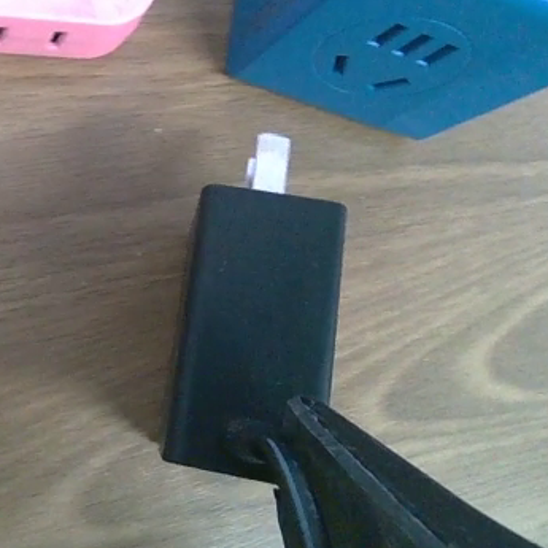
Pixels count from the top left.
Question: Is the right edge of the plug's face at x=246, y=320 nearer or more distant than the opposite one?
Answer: more distant

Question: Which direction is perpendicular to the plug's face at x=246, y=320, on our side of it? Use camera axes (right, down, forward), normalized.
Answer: x=0.26, y=-0.21, z=-0.94

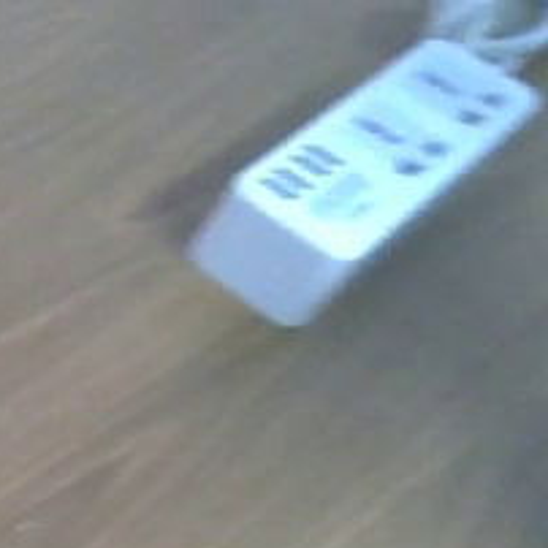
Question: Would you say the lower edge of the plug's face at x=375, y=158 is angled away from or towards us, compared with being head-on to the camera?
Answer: towards

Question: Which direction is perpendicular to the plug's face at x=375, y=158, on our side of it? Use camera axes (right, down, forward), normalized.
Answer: x=0.47, y=-0.71, z=-0.53

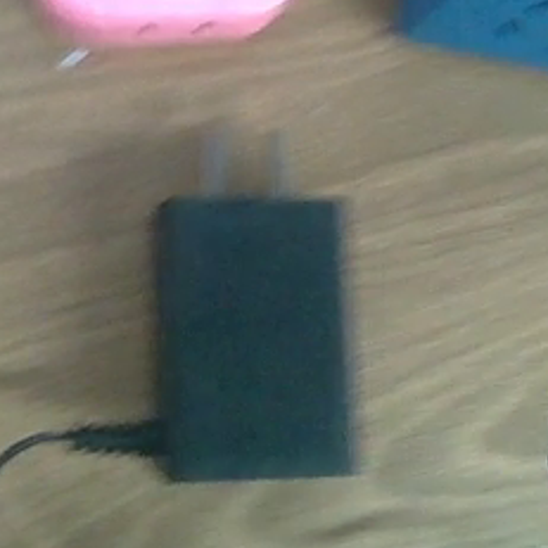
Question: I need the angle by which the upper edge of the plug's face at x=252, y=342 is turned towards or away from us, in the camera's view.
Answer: 1° away

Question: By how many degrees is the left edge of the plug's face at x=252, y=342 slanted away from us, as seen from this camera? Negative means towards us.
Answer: -11

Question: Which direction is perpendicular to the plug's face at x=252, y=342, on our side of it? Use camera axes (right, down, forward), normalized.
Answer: x=0.22, y=-0.08, z=-0.97

